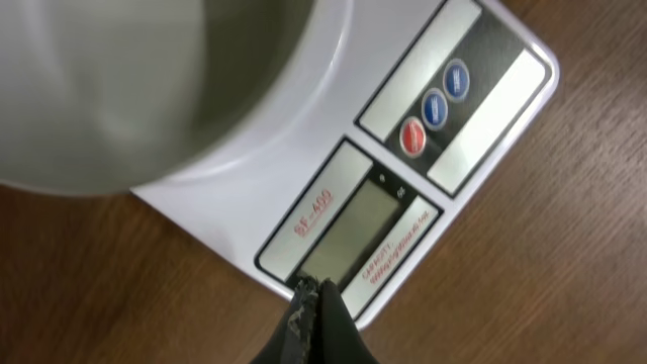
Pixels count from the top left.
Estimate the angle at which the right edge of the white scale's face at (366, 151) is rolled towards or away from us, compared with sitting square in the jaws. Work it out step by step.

Normal (right, down, forward): [0.06, 0.18, -0.98]
Line between the fingertips: [1.00, 0.01, 0.00]
Result: 4° away

